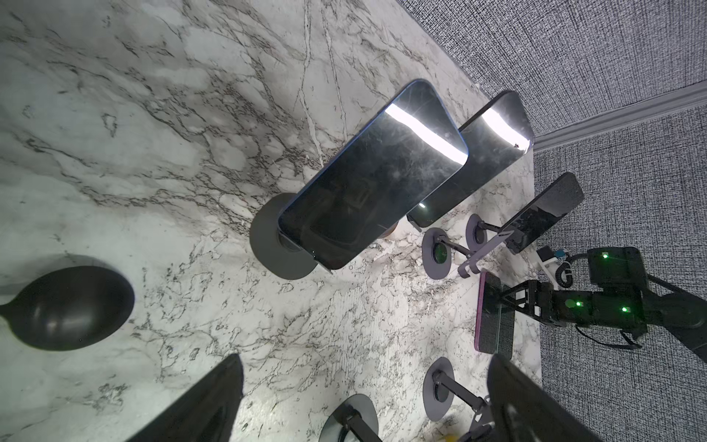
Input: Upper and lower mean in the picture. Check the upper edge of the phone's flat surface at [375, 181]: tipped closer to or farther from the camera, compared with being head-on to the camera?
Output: closer to the camera
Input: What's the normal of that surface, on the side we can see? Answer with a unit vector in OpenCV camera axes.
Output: x=0.09, y=0.47, z=-0.88
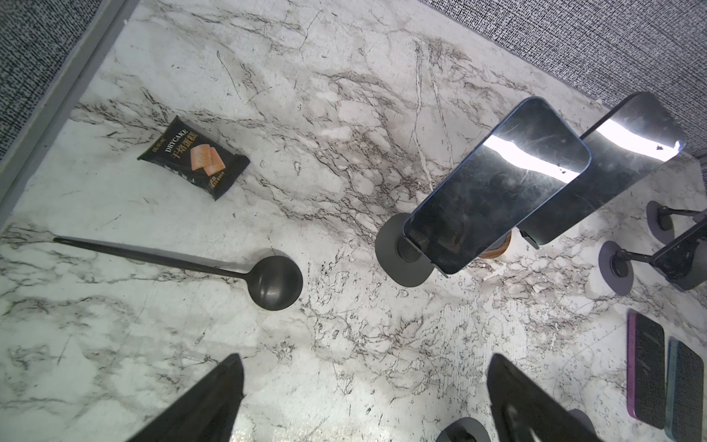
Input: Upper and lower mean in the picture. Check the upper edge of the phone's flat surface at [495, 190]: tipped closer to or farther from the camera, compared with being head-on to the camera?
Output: closer to the camera
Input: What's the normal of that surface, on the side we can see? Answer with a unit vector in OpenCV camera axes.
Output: x=-0.24, y=0.32, z=-0.92
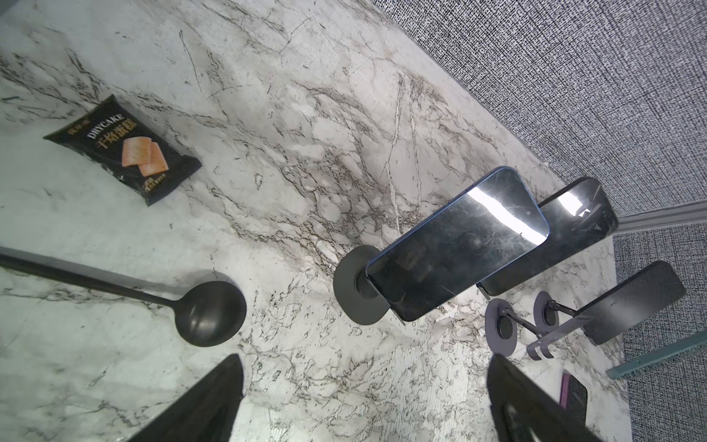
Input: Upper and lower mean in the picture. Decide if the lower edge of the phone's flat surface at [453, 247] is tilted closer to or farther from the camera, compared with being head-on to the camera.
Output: farther from the camera
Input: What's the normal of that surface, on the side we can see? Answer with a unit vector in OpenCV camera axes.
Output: x=-0.14, y=0.27, z=-0.95
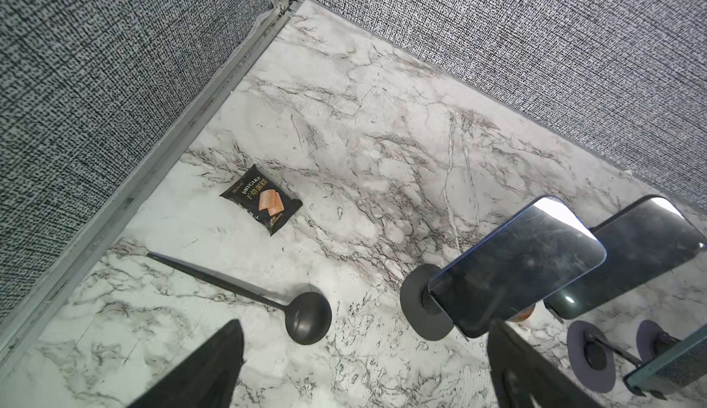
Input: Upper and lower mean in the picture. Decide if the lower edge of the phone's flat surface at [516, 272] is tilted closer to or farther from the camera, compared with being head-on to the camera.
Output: farther from the camera
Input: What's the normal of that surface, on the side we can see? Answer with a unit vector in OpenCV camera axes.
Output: x=-0.36, y=0.16, z=-0.92
